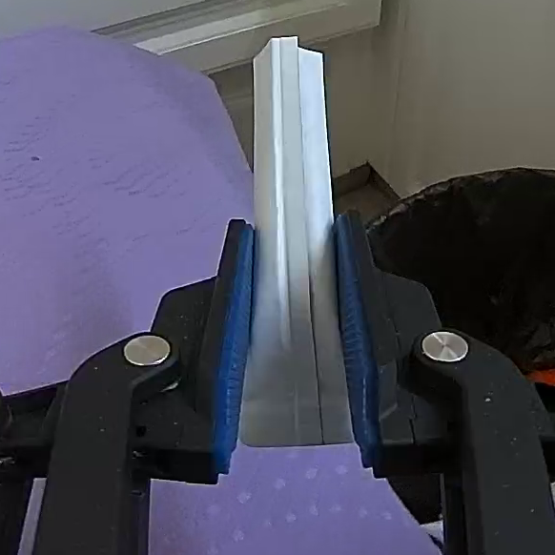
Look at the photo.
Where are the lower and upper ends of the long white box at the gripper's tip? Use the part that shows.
(297, 447) and (288, 37)
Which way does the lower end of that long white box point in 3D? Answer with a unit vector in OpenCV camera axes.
x=0.01, y=0.92, z=-0.39
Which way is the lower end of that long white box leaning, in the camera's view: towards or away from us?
Towards us.
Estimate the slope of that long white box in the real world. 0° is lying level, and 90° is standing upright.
14°.
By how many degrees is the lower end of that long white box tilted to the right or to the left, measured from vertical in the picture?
To the right by 1°.
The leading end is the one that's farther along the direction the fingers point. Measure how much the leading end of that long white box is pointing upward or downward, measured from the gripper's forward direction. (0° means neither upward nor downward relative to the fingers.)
Upward by 33°.
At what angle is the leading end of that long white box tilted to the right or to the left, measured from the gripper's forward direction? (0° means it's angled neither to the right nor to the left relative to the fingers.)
To the left by 1°.
